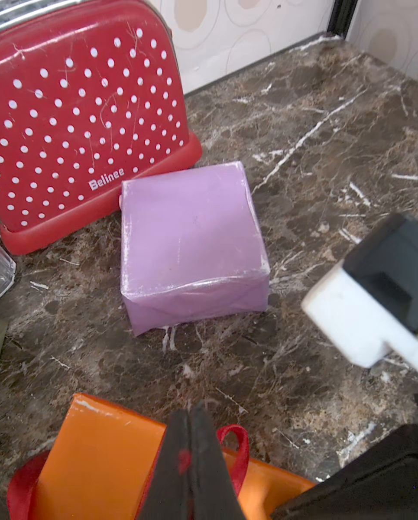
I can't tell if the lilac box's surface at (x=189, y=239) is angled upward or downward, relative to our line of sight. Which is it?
Up
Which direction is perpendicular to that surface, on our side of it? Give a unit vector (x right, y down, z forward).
x=-0.02, y=-0.51, z=-0.86
